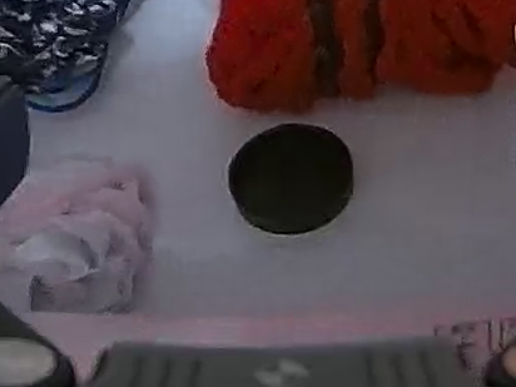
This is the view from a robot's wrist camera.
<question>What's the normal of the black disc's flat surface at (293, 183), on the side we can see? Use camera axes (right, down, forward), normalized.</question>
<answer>[-0.21, -0.52, -0.83]</answer>
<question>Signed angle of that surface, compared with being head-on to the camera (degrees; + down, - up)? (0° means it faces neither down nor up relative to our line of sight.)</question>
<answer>-33</answer>
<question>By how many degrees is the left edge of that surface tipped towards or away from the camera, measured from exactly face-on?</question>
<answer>12 degrees away from the camera</answer>
